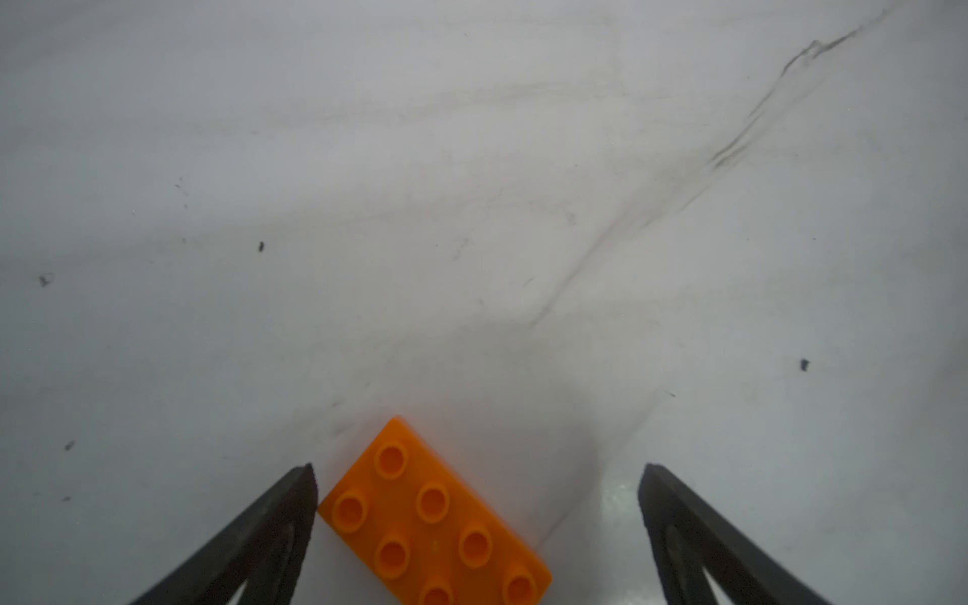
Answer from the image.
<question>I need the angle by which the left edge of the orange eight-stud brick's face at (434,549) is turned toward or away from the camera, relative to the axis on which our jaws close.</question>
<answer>toward by 6°</answer>
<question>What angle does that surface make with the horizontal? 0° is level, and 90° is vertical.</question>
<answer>1°</answer>
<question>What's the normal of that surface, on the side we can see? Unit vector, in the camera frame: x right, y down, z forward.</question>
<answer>[0.11, -0.23, -0.97]</answer>
